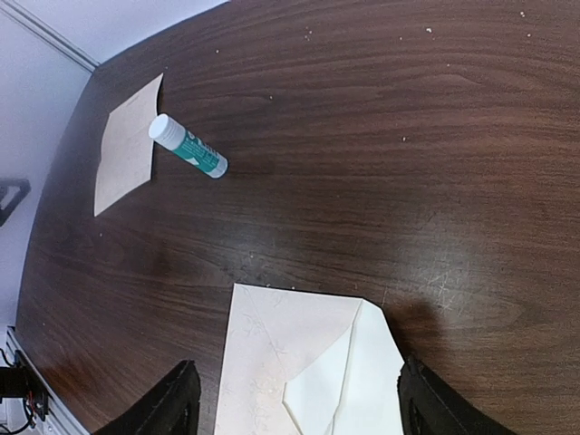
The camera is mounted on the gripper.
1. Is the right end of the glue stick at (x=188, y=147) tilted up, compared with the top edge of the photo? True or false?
false
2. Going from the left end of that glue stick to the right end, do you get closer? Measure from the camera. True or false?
false
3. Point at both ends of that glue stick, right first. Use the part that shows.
(x=225, y=171) and (x=152, y=122)
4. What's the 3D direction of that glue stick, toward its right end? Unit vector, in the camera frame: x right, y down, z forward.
[0.43, 0.28, 0.86]
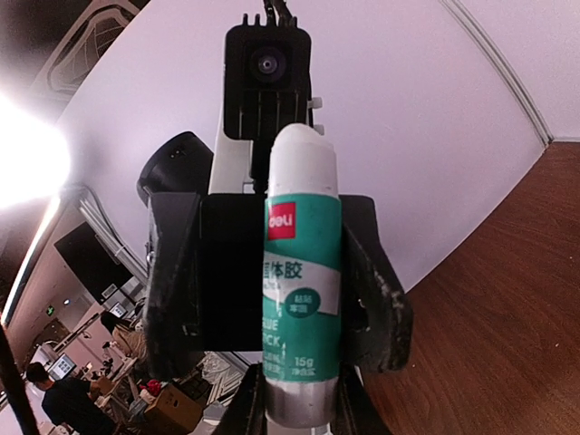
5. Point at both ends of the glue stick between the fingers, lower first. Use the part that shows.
(x=301, y=428) and (x=301, y=124)
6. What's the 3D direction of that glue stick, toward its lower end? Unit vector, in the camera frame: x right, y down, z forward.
[0.00, 0.99, -0.17]
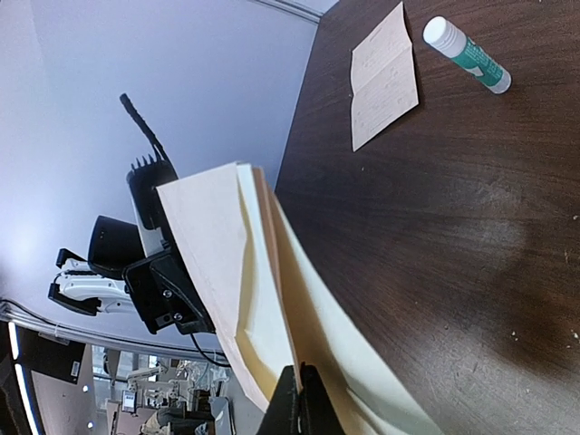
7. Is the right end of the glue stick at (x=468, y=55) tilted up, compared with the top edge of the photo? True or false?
false
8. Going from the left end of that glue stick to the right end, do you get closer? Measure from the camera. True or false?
false
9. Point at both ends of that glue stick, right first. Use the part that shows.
(x=507, y=89) and (x=426, y=24)
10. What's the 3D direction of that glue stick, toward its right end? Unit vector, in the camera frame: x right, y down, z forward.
[0.91, 0.20, 0.35]
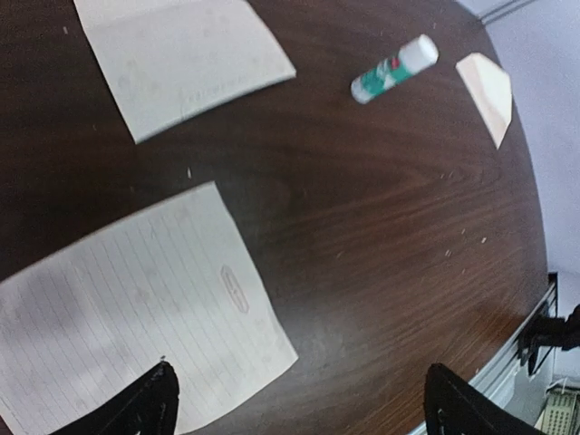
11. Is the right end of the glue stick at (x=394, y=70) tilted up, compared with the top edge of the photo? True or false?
true
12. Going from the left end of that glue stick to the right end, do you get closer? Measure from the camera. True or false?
true
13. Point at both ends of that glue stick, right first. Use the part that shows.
(x=435, y=45) and (x=353, y=97)
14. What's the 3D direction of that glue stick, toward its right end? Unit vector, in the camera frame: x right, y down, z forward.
[0.52, -0.18, -0.84]
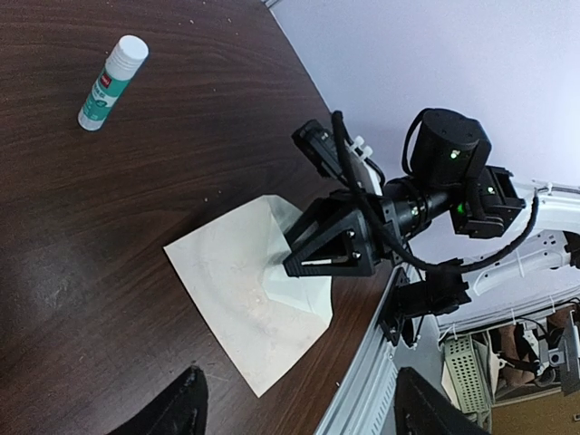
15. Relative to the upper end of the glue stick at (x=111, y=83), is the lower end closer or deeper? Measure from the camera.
deeper
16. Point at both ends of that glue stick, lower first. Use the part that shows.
(x=85, y=129) and (x=140, y=39)
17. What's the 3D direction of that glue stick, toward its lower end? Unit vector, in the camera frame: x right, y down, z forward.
[-0.75, 0.38, 0.54]
